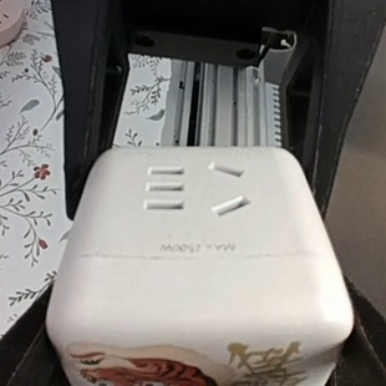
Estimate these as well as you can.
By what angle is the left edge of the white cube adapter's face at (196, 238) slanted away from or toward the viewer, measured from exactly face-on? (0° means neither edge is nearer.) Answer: Toward by 1°.
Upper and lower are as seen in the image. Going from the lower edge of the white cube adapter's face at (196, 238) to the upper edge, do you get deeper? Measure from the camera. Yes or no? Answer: Yes.
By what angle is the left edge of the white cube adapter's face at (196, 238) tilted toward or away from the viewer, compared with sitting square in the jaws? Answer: Toward by 1°.
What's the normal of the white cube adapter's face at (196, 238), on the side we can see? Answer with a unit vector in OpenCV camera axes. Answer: [0.01, -0.77, -0.63]
